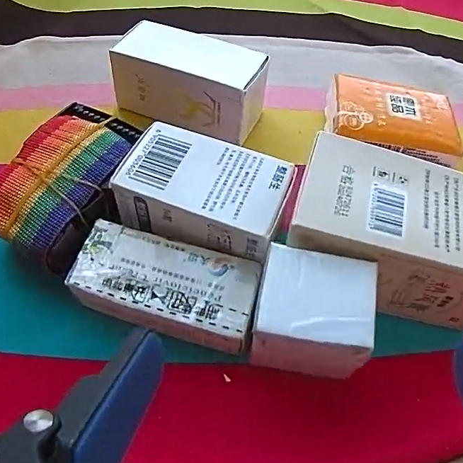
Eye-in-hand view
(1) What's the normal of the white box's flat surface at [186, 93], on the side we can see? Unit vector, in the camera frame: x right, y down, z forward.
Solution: x=-0.40, y=0.76, z=-0.52
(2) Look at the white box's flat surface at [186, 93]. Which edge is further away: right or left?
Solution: left
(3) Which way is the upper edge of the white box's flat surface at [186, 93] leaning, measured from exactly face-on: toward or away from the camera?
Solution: toward
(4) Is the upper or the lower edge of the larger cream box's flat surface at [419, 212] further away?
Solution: upper
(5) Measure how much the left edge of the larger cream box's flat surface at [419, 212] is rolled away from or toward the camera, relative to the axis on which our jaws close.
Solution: toward by 9 degrees
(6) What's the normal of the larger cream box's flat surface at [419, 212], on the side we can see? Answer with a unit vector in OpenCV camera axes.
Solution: x=0.03, y=-0.54, z=-0.84
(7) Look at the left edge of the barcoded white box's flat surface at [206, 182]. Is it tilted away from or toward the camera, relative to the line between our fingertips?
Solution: toward
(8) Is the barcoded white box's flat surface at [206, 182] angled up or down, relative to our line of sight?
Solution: up
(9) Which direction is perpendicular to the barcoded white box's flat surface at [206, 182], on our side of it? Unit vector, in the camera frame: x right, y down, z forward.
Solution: x=0.03, y=-0.53, z=-0.85
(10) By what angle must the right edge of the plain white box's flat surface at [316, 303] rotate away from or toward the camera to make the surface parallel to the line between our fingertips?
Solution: turn it toward the camera by 8 degrees
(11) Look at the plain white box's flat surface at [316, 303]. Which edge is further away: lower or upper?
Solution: upper
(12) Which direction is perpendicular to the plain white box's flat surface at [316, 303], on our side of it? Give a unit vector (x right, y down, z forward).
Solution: x=0.00, y=-0.53, z=-0.85
